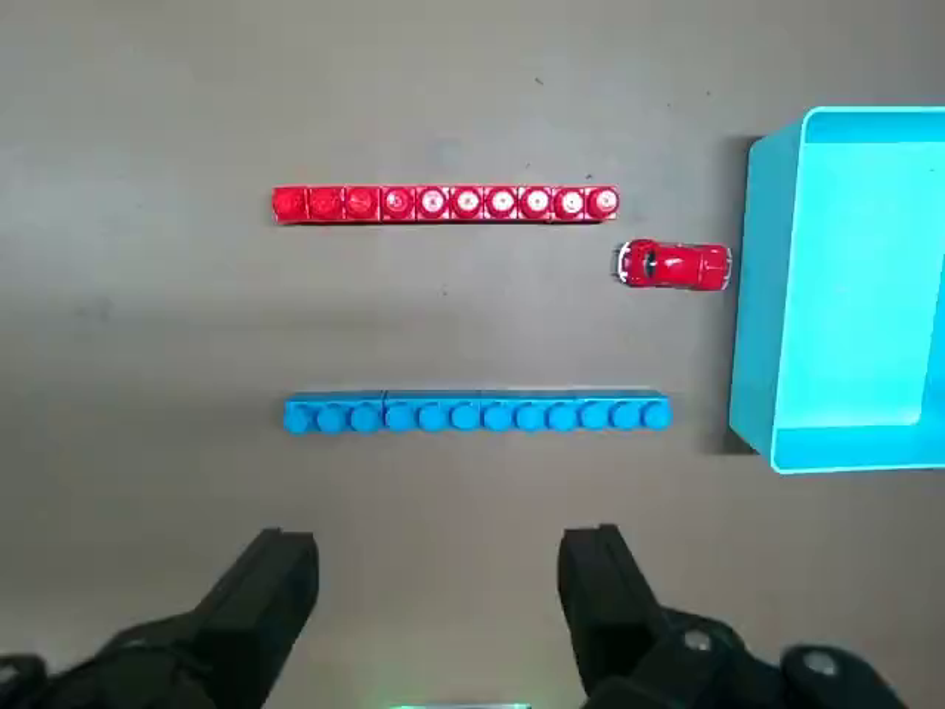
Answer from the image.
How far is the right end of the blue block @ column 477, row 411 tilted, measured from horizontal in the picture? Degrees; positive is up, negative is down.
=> 0
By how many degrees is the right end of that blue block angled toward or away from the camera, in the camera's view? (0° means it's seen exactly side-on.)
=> 5 degrees away from the camera
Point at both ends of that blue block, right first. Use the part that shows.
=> column 671, row 410 and column 284, row 413
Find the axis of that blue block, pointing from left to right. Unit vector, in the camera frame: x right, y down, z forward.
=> (1.00, 0.00, 0.07)
